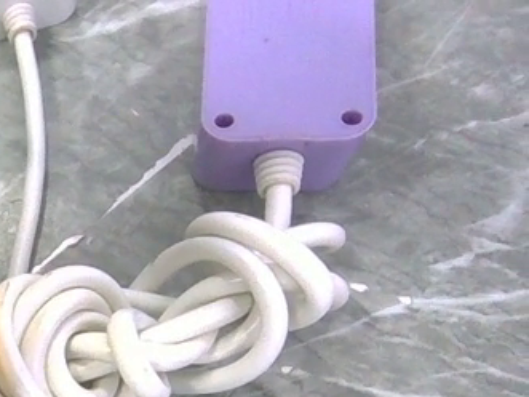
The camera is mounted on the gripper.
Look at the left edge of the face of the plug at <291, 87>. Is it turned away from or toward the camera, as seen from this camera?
toward the camera
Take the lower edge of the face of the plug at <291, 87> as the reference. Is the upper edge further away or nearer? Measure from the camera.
further away
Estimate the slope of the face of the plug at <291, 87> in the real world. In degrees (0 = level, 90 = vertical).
7°
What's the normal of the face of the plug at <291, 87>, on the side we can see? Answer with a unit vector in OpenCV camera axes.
[0.25, -0.45, -0.85]
